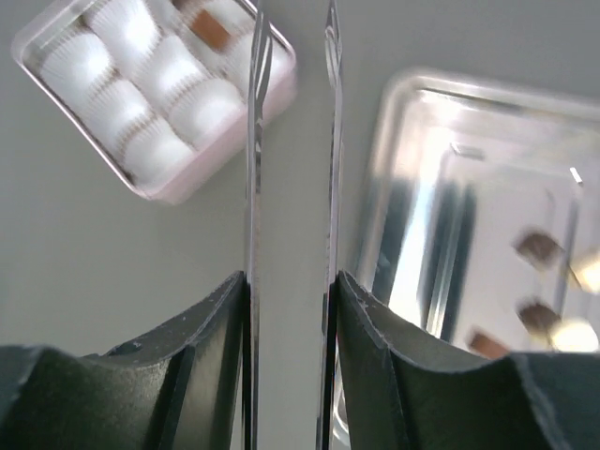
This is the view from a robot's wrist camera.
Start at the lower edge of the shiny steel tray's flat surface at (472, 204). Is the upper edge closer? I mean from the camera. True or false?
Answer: false
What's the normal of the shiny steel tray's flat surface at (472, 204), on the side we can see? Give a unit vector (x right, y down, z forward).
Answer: (-0.03, -0.08, -1.00)
